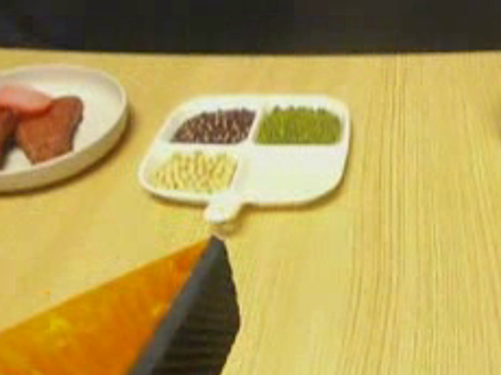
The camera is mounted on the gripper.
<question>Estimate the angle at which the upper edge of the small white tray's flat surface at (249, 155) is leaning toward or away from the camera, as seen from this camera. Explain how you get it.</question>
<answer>Normal (right, down, forward): [-0.17, -0.74, -0.65]
Result: Away by 51°.</answer>
